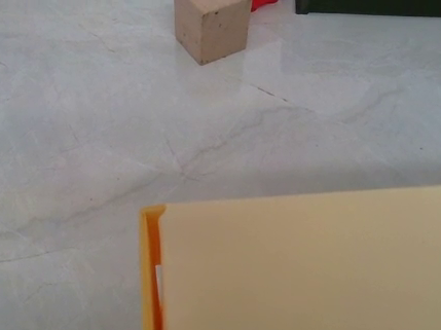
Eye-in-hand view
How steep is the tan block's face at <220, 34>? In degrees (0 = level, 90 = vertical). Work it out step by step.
Normal (right, down, forward): x=0.50, y=0.69, z=-0.53
Up: x=0.06, y=-0.64, z=-0.77
Result: 90 degrees.
